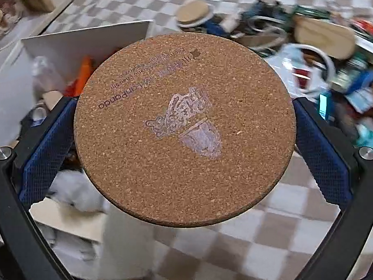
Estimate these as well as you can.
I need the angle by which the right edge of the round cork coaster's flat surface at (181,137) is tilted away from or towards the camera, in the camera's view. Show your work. Normal (right, down, forward): (-0.04, -0.36, -0.93)
Result: 4 degrees towards the camera.
